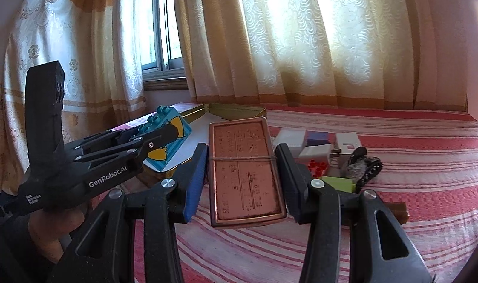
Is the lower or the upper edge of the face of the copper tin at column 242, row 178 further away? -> Upper
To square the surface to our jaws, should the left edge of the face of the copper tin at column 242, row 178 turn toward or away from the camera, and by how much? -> Turn it toward the camera by 5 deg
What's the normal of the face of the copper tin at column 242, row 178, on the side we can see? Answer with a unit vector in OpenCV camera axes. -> x=-0.09, y=-0.58, z=-0.81
